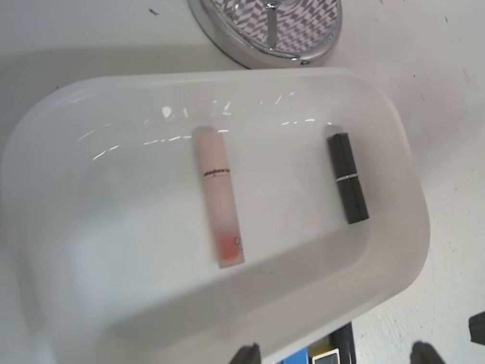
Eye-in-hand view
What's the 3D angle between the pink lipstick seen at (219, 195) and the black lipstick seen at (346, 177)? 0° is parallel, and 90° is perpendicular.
8°

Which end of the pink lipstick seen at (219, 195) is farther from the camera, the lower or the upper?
upper

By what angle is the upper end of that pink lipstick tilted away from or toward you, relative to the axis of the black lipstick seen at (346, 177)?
away by 7°

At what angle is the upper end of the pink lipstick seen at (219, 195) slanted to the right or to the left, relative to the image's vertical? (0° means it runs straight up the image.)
left by 9°

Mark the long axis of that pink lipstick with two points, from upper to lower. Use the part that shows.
(207, 125) and (230, 266)

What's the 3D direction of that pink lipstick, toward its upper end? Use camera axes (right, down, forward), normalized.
(-0.18, -0.96, 0.20)

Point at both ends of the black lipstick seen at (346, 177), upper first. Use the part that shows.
(335, 132) and (358, 222)

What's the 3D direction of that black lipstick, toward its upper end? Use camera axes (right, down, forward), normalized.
(-0.24, -0.97, 0.08)

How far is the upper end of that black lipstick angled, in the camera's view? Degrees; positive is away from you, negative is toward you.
1

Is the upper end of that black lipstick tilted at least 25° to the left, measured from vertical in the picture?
no

